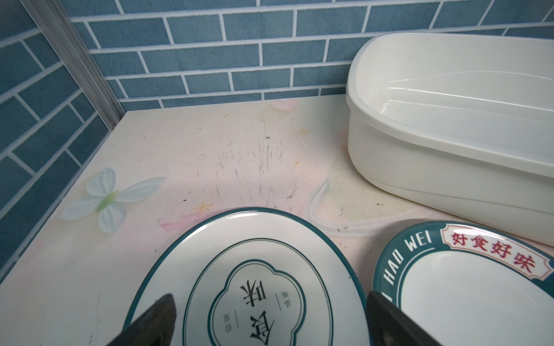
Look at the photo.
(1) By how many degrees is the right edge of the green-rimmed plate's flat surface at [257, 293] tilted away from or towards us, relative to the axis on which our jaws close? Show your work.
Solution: Normal (right, down, forward): (-0.01, -0.70, -0.71)
Line between the fingertips: (1.00, 0.00, 0.05)
Result: Towards by 3°
